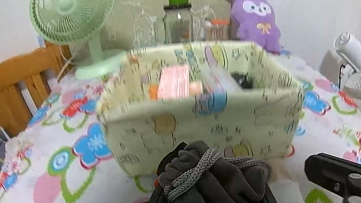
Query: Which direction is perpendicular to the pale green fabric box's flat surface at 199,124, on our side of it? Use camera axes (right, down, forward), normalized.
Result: (0.08, 0.54, -0.84)
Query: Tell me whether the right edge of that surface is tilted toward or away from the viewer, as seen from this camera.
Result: away
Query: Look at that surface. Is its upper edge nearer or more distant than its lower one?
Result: nearer
